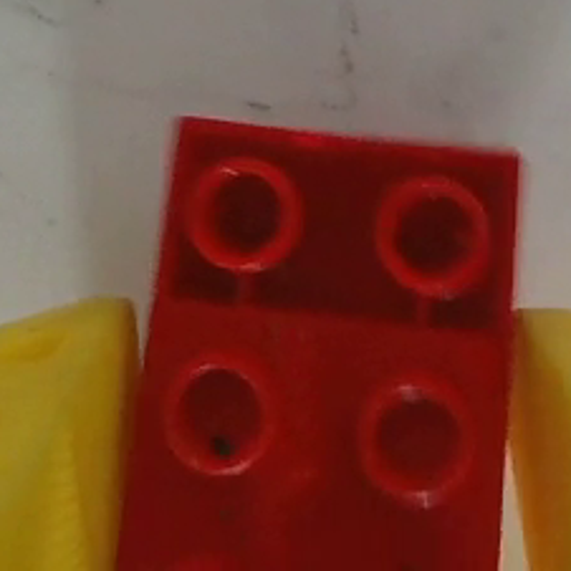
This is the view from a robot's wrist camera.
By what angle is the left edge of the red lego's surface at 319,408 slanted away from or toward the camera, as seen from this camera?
away by 4 degrees
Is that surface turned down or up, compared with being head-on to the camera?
down
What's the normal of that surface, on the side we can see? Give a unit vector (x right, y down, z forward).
[-0.10, 0.11, -0.99]
